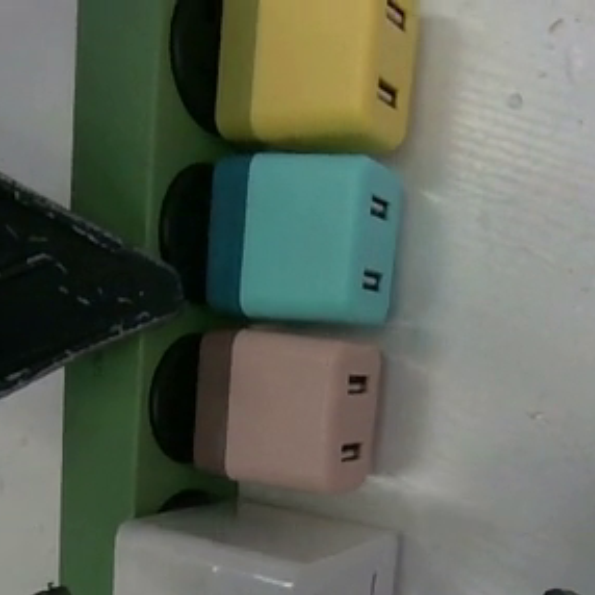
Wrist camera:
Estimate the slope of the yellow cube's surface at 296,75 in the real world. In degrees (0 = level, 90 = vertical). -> 1 degree.
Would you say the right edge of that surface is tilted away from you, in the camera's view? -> No.
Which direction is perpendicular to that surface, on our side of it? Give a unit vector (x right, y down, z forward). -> [-0.47, -0.07, -0.88]
